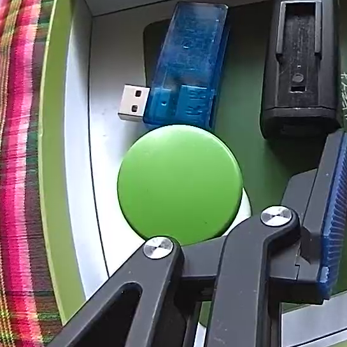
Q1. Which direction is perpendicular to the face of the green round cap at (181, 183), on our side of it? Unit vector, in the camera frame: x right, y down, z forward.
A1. x=-0.21, y=-0.31, z=-0.93

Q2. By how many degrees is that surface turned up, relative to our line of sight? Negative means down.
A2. 17

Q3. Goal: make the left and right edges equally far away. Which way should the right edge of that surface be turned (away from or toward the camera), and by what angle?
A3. turn it away from the camera by 12 degrees

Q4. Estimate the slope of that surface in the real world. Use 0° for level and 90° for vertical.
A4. 2 degrees

